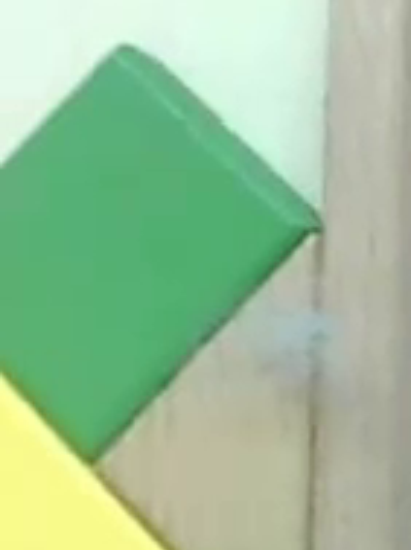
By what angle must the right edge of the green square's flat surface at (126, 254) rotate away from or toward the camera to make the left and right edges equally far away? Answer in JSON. {"turn": "away", "degrees": 38}
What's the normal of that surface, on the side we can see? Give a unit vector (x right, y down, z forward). x=-0.56, y=-0.24, z=-0.79
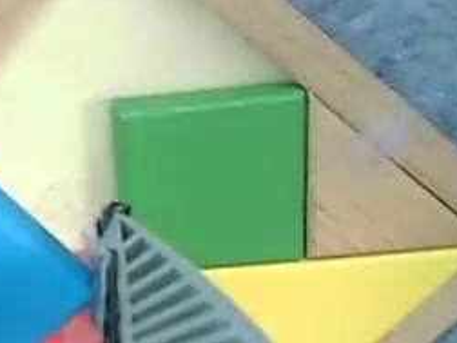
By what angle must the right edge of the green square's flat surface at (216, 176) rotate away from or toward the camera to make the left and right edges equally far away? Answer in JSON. {"turn": "toward", "degrees": 14}
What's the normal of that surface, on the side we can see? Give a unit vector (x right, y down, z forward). x=0.23, y=0.38, z=-0.90
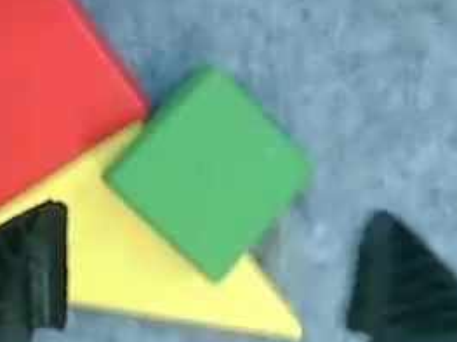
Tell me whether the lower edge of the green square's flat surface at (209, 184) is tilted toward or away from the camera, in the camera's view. away
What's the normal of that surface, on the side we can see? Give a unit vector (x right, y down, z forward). x=0.15, y=0.32, z=-0.94
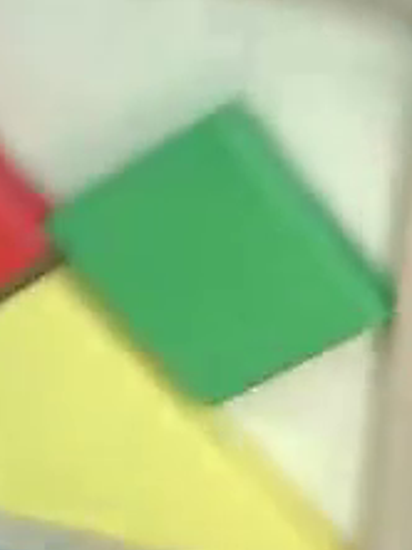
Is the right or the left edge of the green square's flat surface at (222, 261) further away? left
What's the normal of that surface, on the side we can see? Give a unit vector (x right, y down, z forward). x=-0.39, y=0.39, z=-0.83
